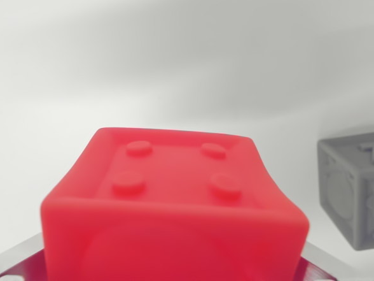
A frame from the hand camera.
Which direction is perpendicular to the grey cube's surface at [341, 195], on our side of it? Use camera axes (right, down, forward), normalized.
[-0.99, 0.15, -0.02]
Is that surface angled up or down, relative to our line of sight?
Down.
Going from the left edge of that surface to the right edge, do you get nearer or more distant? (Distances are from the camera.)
Nearer.
